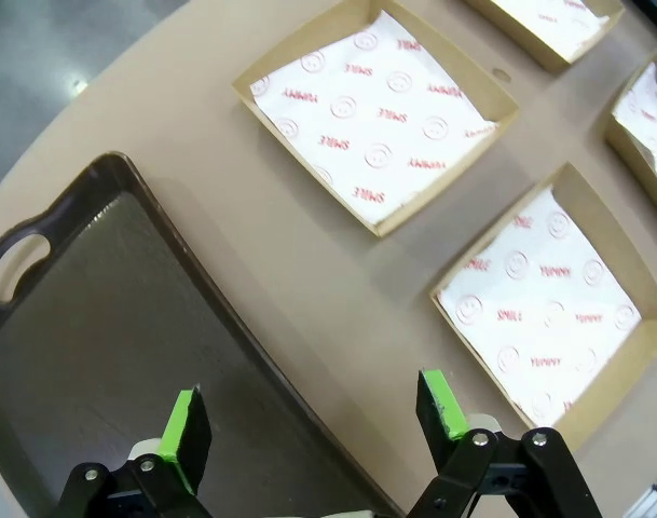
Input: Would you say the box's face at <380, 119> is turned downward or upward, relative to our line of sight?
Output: Up
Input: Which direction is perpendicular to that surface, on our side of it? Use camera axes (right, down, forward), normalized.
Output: x=-0.05, y=-0.12, z=-0.99
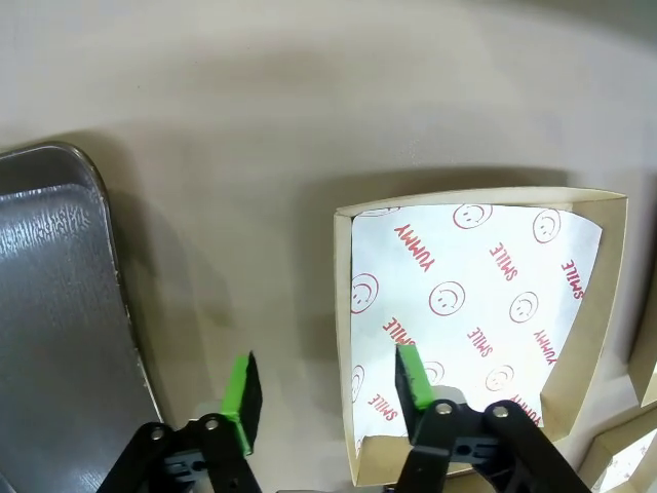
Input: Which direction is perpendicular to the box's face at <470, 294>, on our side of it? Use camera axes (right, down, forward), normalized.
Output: x=0.04, y=0.30, z=-0.95
